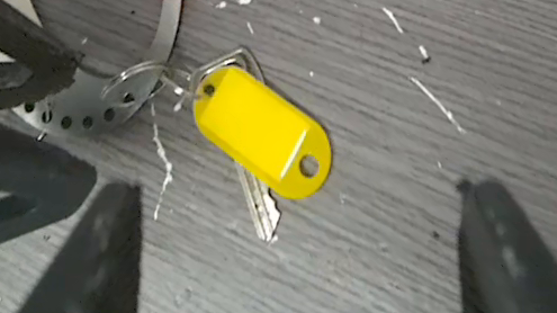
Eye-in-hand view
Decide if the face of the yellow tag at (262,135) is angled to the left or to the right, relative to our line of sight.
To the left
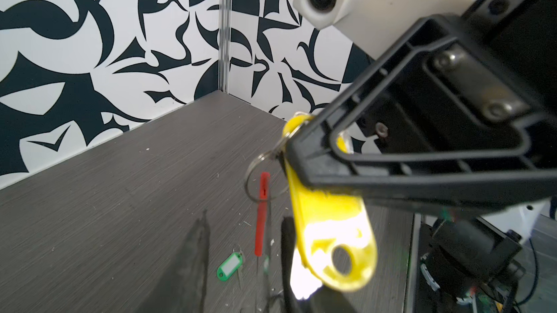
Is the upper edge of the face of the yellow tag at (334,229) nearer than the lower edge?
No
